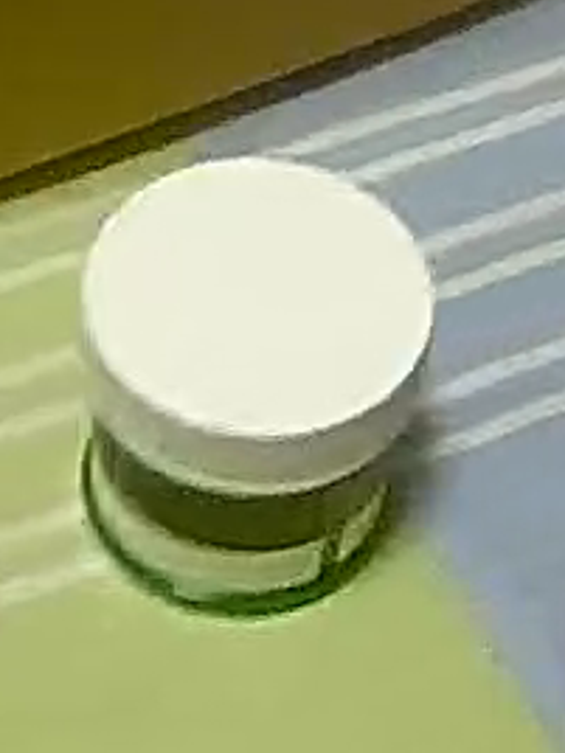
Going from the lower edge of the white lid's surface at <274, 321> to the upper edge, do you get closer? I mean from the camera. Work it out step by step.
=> Normal (right, down, forward): x=0.07, y=-0.53, z=-0.85
Result: No
